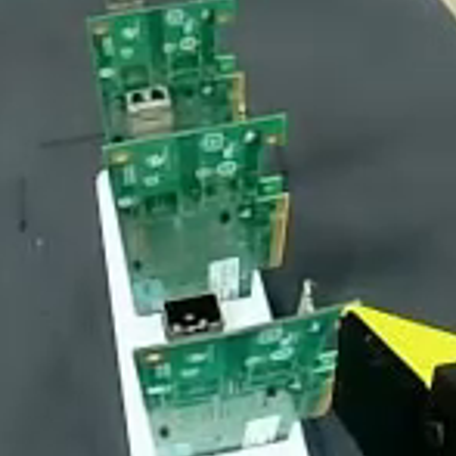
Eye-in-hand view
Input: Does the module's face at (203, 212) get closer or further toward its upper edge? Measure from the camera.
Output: Closer
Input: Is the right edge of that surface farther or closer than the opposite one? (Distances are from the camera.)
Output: Farther
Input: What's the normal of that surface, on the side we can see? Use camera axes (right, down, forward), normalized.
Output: (0.20, 0.78, -0.59)
